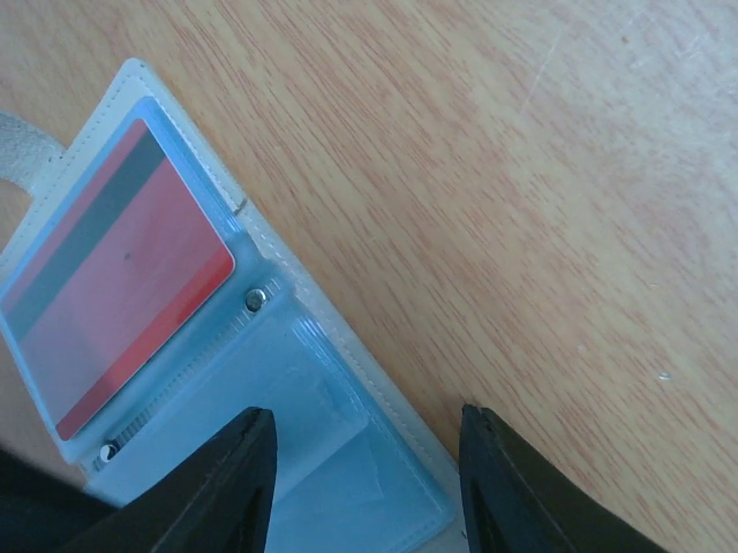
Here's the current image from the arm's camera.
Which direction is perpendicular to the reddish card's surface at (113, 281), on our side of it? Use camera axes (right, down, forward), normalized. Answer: (-0.39, -0.01, -0.92)
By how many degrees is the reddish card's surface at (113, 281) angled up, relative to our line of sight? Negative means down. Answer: 0
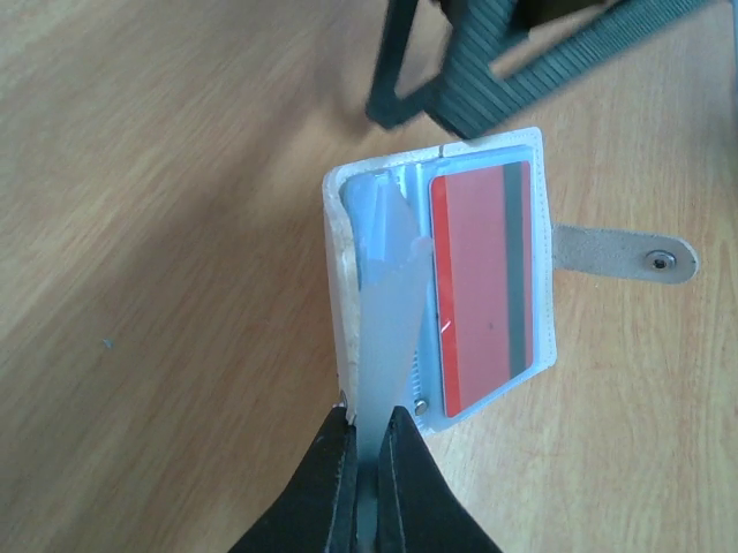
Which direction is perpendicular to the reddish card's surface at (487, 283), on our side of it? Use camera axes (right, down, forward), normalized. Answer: (0.59, 0.09, -0.80)
